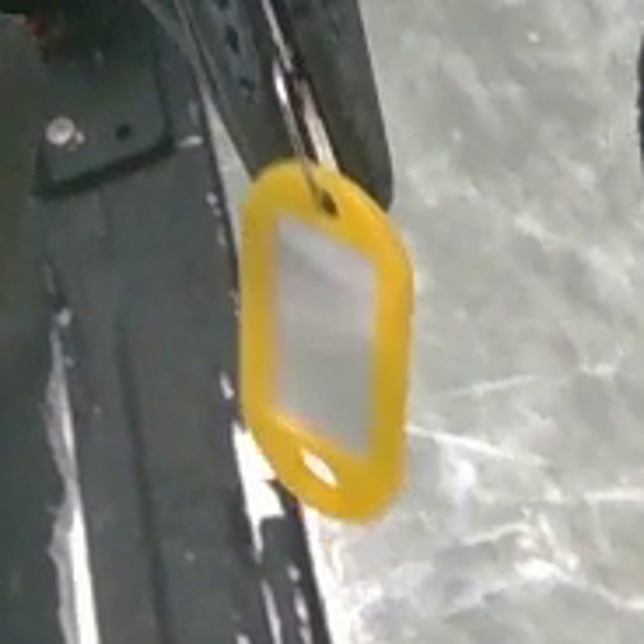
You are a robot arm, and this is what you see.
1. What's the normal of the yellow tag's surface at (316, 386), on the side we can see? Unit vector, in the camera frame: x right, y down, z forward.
x=-0.30, y=0.55, z=-0.78
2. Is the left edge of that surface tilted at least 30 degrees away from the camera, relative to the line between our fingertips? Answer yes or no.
No
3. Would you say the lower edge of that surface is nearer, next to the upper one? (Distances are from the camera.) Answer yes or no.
No
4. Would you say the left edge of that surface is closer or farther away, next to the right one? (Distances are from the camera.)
Farther away
